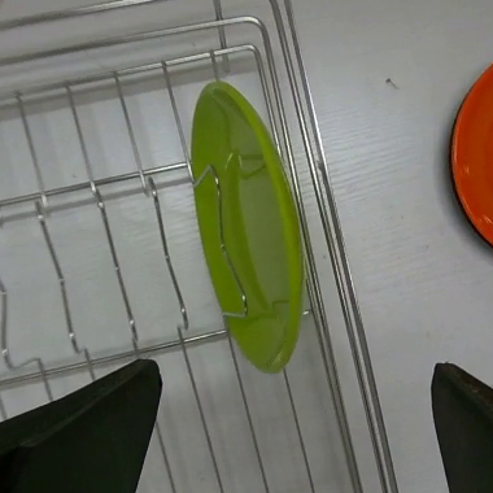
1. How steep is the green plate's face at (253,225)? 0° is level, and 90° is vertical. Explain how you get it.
Normal (right, down, forward): x=-0.94, y=0.19, z=-0.27
Up: x=-0.04, y=-0.03, z=-1.00
Result: 72 deg.
